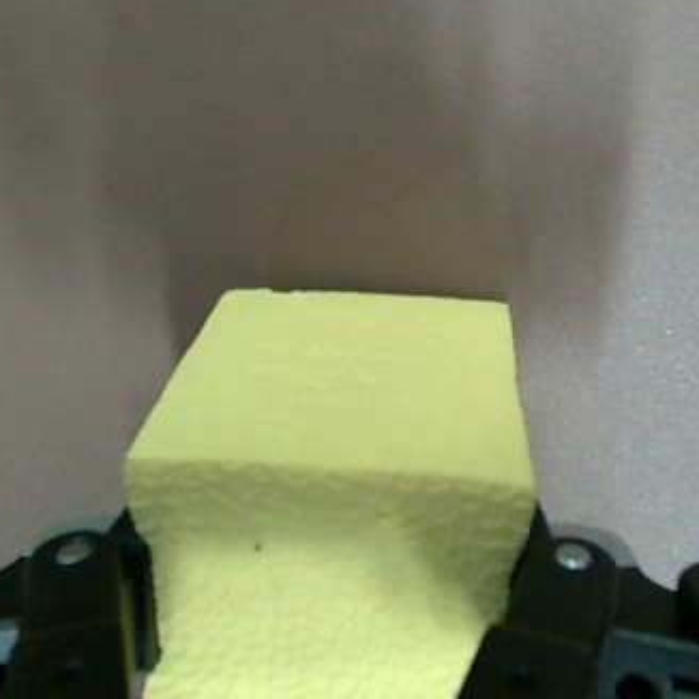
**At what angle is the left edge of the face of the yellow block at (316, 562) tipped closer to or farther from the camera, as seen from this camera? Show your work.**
Normal (right, down, forward): x=-0.09, y=0.45, z=-0.89
Result: 9 degrees farther from the camera.

